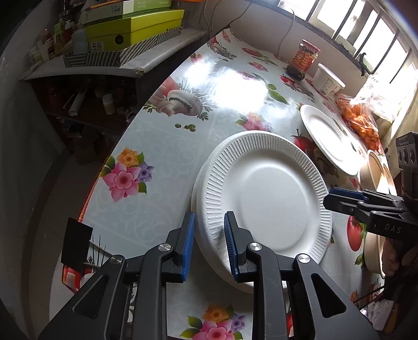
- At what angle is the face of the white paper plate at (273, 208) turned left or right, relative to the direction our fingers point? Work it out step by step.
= Normal (right, down, forward): (0.23, -0.43, -0.87)
Fingers: (-0.02, -0.23, 0.97)
Result: right by 15°
